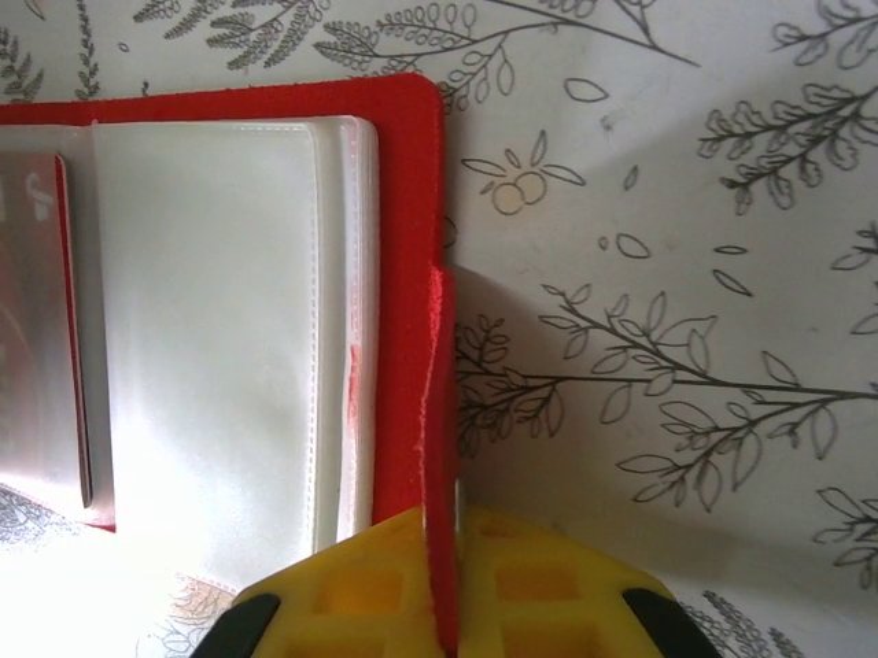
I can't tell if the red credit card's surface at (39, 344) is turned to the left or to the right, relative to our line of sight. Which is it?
left
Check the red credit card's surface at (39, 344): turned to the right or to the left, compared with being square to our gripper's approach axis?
left
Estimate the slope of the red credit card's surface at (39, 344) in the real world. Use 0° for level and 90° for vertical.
1 deg
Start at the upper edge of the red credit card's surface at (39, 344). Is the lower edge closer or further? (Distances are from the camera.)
further
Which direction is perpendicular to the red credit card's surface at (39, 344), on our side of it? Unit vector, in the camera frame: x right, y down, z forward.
x=-0.45, y=0.15, z=-0.88
